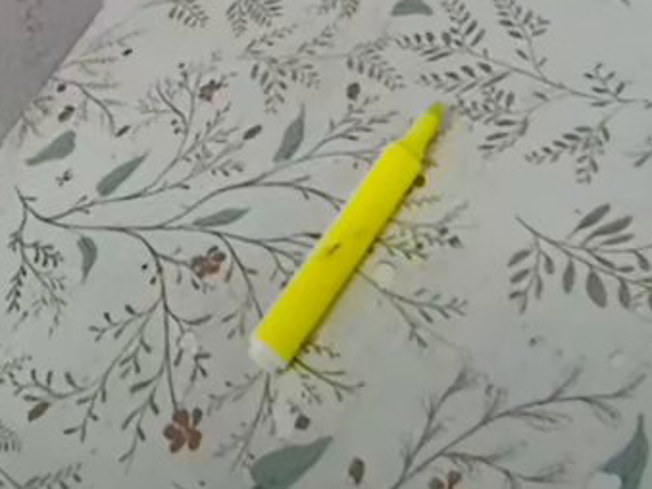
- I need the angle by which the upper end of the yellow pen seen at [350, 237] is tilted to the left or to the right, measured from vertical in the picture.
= 36° to the right
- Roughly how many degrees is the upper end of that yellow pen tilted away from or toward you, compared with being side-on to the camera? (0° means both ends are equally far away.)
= 20° away from me
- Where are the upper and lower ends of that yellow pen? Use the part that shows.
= [442, 108] and [257, 366]
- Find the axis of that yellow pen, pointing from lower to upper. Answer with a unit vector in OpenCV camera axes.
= [0.58, -0.75, 0.32]
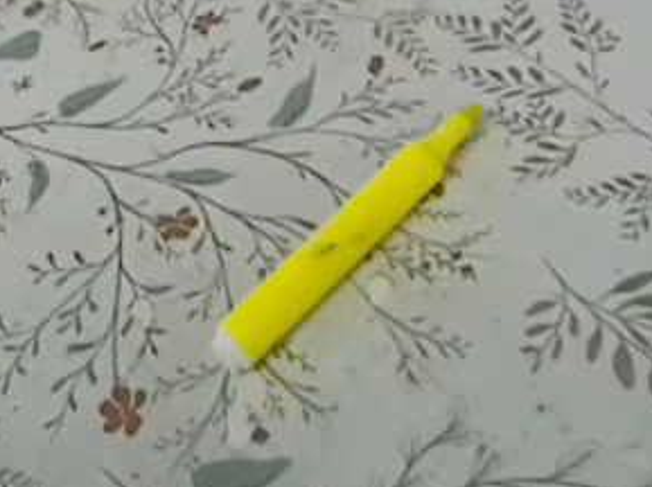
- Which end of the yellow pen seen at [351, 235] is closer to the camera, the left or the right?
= the left end
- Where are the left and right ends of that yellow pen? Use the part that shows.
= [224, 359] and [478, 110]
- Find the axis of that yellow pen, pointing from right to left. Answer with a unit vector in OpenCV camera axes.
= [-0.70, 0.64, -0.32]
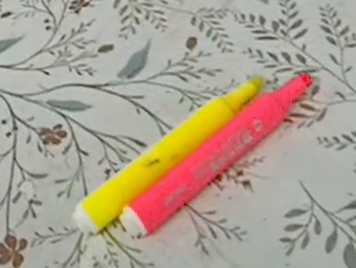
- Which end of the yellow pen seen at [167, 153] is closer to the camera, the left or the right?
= the left end
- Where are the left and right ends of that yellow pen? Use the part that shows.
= [79, 224] and [259, 79]
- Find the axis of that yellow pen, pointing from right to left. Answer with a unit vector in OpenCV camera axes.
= [-0.73, 0.60, -0.33]
